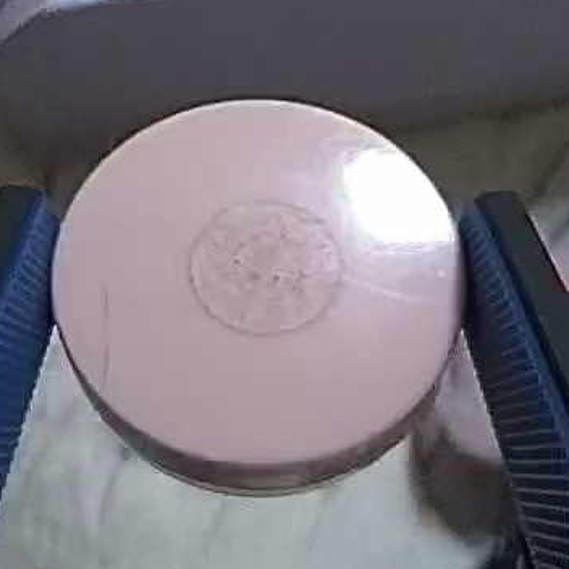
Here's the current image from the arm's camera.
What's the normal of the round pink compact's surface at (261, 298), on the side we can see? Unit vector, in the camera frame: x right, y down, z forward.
[-0.06, -0.40, -0.92]
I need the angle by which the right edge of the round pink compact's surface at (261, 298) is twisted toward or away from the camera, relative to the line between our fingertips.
Toward by 5°.
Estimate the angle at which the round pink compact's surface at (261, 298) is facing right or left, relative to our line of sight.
Left by 5°.
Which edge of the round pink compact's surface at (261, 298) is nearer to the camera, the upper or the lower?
Lower.
